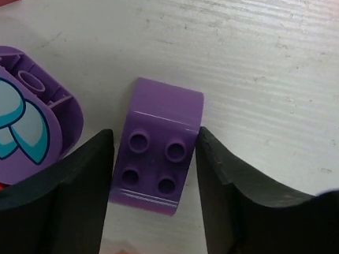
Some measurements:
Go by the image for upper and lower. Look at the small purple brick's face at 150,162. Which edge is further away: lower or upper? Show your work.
Normal (right, down, forward): x=0.00, y=0.31, z=-0.95
Result: the lower edge
